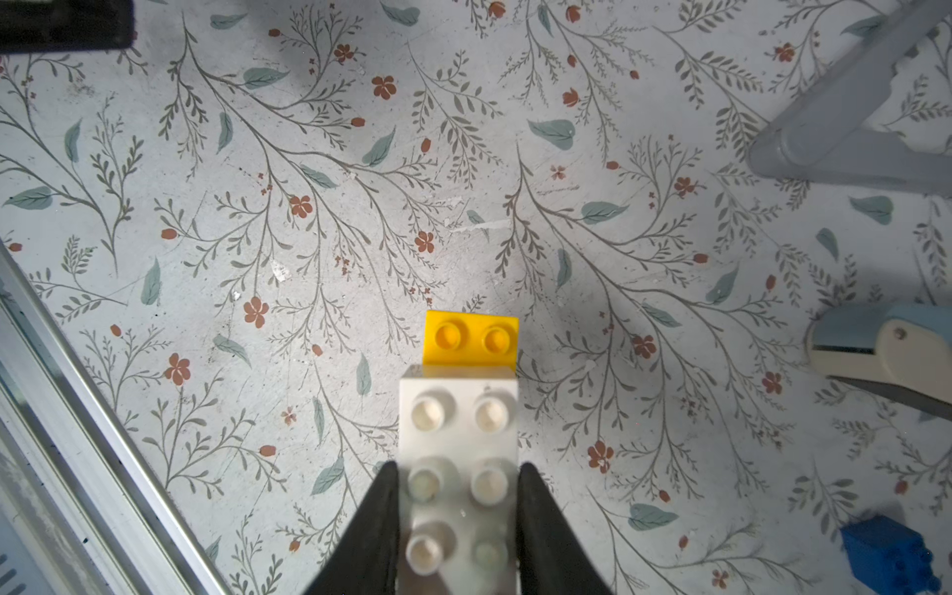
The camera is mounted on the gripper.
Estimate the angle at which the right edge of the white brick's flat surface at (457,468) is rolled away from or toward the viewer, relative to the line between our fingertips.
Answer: Away by 1°
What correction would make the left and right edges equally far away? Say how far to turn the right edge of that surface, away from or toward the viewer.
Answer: 0°
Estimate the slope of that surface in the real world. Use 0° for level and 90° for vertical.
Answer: 5°
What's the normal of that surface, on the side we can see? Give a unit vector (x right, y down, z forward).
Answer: [0.05, -0.09, -0.99]
